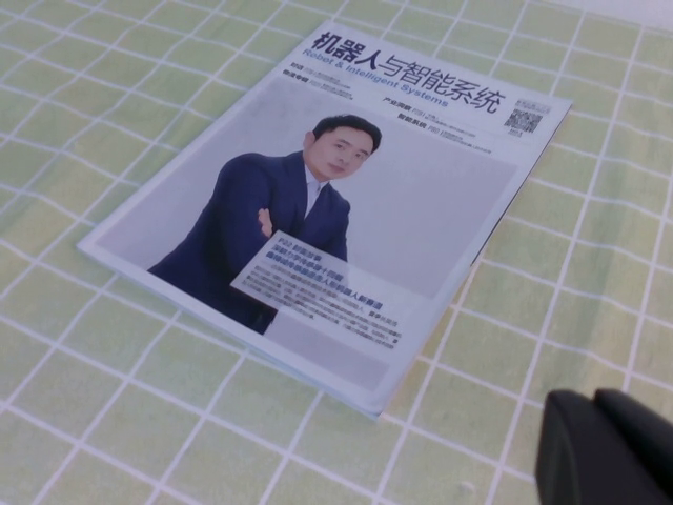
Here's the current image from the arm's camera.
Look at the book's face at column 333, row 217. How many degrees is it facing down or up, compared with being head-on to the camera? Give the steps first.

Normal (right, down, forward): [0.01, -0.61, -0.79]
Result: 41 deg up

